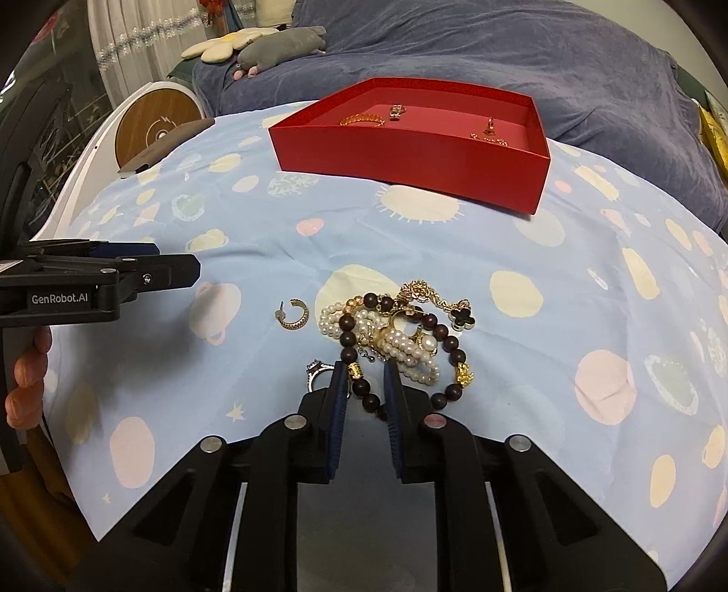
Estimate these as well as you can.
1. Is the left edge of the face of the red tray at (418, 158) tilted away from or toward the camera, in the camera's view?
away from the camera
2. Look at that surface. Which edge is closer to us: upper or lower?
the upper edge
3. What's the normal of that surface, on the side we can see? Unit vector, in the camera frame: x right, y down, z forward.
x=-0.43, y=0.76, z=-0.48
